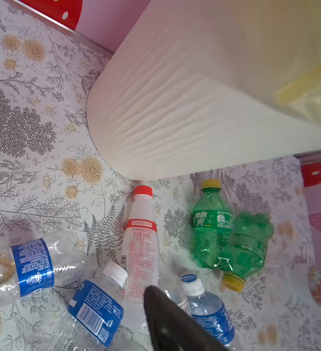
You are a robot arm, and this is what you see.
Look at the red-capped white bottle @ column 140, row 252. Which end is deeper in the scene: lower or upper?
the upper end

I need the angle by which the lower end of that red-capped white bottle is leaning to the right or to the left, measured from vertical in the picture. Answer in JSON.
{"direction": "left", "degrees": 4}

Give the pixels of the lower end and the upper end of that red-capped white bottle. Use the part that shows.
column 134, row 330 and column 144, row 185

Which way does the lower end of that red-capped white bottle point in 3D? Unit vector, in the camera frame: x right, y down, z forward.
x=-0.01, y=0.84, z=-0.55

